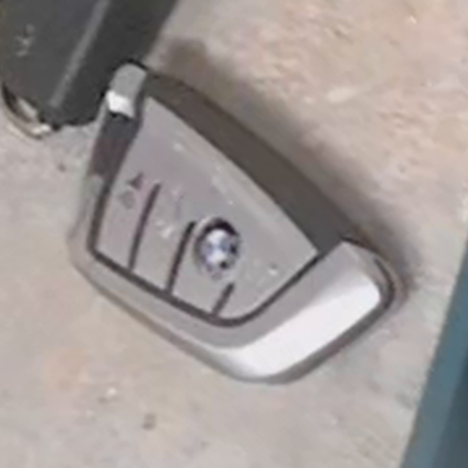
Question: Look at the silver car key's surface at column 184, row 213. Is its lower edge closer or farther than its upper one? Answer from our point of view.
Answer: Closer.

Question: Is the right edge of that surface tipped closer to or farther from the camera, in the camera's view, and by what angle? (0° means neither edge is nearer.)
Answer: 47° closer to the camera.

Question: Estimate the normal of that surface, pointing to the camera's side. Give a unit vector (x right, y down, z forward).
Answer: x=-0.70, y=-0.11, z=-0.70

